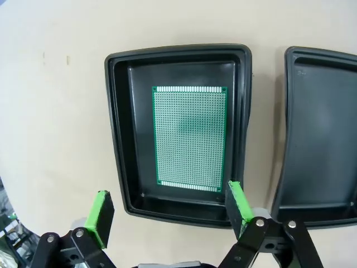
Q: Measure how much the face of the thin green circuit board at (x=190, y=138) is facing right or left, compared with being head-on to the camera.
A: 12 degrees left
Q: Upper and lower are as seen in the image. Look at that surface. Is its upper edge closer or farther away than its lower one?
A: closer
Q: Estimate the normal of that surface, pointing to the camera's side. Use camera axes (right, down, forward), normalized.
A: x=-0.26, y=0.28, z=-0.92
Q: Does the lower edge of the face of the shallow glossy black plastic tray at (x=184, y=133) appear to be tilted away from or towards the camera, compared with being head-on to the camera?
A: away
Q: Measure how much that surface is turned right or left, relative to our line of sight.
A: 13 degrees left
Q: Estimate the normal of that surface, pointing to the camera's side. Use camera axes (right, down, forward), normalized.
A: x=-0.25, y=0.28, z=-0.93
